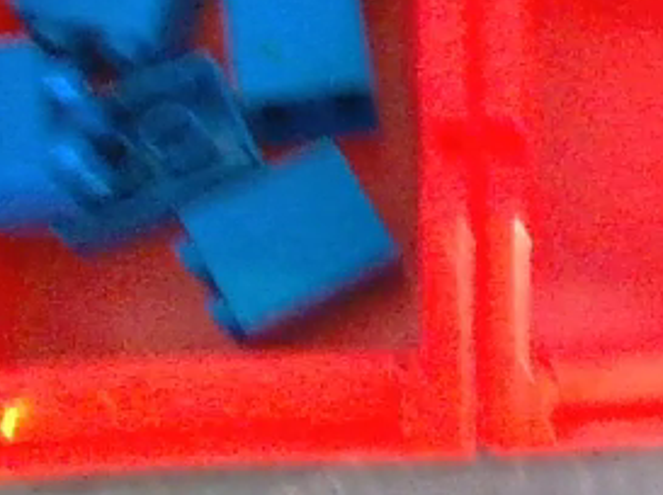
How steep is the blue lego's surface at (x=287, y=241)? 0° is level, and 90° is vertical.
1 deg
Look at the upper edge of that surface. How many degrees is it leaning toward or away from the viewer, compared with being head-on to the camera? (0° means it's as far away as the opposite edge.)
Away from the viewer by 16 deg
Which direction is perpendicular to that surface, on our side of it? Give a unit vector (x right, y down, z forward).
x=-0.13, y=-0.27, z=-0.95
